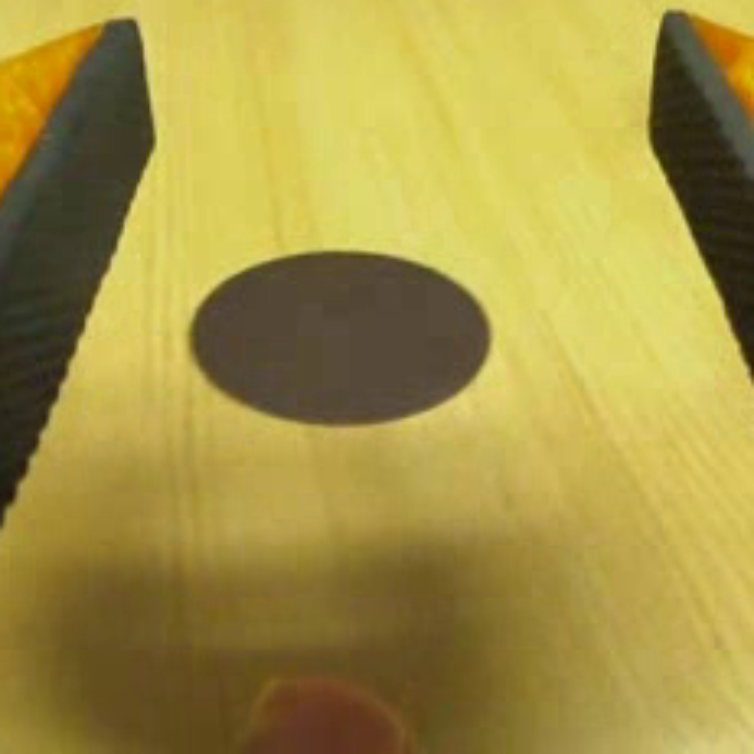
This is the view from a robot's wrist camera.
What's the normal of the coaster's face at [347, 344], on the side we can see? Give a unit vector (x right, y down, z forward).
x=0.05, y=-0.55, z=-0.84
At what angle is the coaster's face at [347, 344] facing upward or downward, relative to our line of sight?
35° up.
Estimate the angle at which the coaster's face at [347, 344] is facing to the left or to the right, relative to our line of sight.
3° right.
